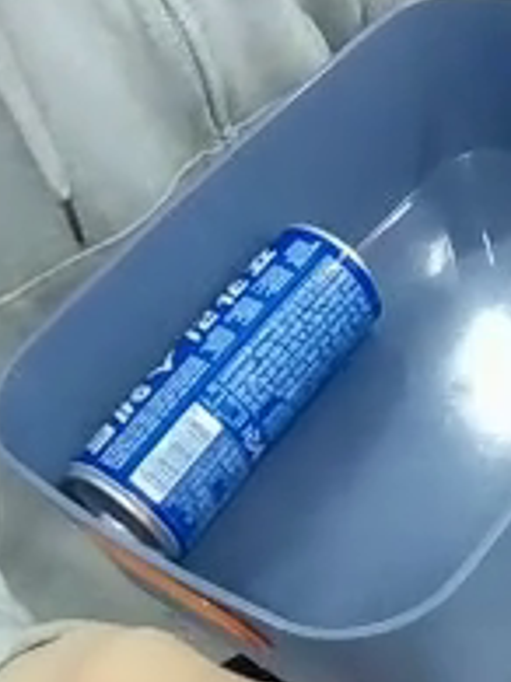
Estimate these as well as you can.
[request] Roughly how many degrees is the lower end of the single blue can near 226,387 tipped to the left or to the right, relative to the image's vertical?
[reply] left by 40°
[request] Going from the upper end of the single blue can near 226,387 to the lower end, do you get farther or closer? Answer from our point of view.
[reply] closer
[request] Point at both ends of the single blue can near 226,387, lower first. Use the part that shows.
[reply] 109,531 and 347,247
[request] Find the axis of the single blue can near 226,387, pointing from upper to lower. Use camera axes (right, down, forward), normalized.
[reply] x=-0.60, y=0.71, z=-0.37
